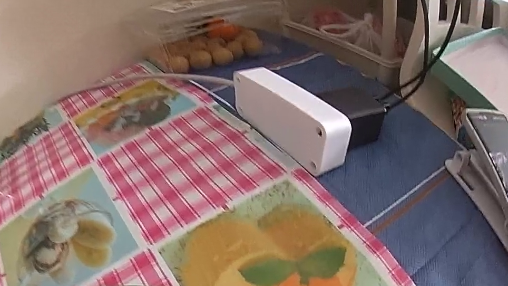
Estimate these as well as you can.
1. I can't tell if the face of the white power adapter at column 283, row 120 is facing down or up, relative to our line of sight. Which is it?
down
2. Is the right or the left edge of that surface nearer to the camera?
right
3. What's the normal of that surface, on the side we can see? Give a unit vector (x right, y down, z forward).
x=-0.81, y=0.29, z=-0.51
